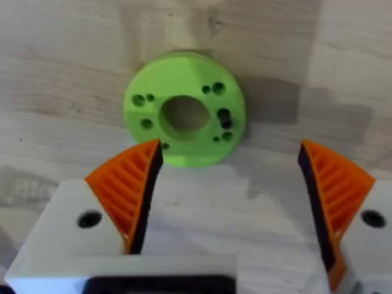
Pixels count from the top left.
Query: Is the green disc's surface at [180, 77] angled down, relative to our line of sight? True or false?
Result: True
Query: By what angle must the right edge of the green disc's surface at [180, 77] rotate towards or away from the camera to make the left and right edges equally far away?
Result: Turn it 9 deg away from the camera
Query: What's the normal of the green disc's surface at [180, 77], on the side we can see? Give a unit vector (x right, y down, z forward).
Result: (-0.10, 0.51, -0.86)
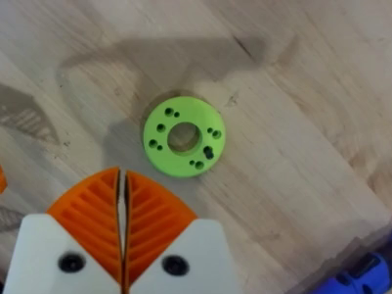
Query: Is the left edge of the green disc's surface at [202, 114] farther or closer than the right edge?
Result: Closer
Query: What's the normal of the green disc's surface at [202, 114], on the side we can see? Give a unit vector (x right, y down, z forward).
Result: (0.17, 0.24, -0.96)
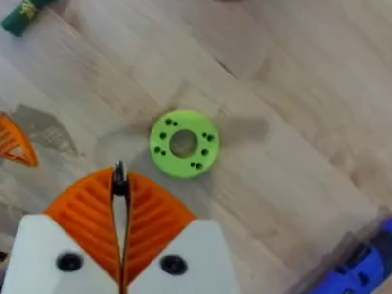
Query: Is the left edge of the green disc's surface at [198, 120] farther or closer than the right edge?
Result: Closer
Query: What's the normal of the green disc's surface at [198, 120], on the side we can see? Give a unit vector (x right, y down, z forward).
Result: (0.14, 0.09, -0.99)
